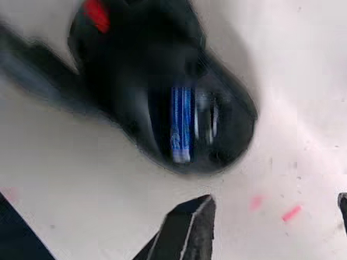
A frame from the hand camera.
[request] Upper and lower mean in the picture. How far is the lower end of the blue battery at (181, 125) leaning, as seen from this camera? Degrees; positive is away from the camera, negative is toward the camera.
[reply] 14
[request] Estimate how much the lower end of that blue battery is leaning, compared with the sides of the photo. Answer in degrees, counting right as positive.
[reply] -2
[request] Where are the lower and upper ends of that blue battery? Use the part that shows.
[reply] (180, 163) and (182, 87)
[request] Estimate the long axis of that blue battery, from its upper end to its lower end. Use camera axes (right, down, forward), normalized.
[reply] [-0.03, 0.96, 0.26]
